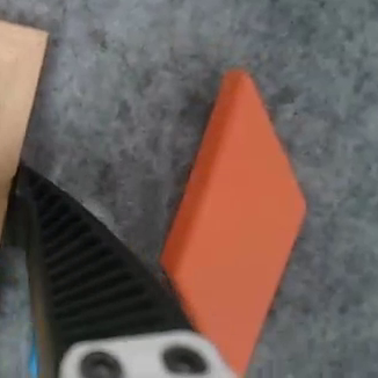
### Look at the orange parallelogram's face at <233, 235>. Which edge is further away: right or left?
Right

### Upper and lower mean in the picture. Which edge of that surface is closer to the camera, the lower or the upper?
Upper

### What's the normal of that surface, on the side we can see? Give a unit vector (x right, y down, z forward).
[0.39, 0.28, -0.88]

